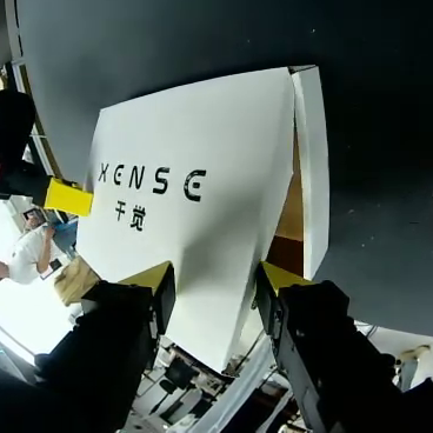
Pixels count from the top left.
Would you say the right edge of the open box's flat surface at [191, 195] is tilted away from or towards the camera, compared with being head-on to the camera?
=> Towards.
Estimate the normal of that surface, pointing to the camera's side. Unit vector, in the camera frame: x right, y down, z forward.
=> x=-0.63, y=0.00, z=-0.77
